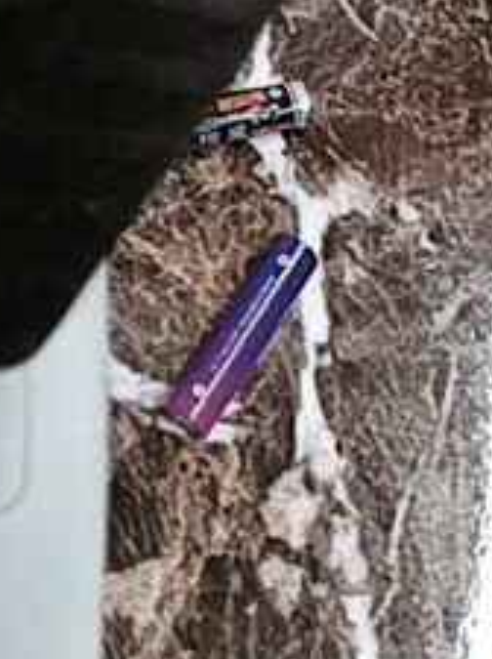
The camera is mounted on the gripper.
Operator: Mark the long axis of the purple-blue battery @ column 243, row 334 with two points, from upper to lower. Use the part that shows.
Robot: column 301, row 241 and column 183, row 426
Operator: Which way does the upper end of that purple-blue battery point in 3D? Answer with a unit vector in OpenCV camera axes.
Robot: x=0.53, y=-0.79, z=0.31
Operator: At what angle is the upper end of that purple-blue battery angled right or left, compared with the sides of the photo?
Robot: 33 deg right
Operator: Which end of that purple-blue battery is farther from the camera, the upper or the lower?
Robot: the upper end
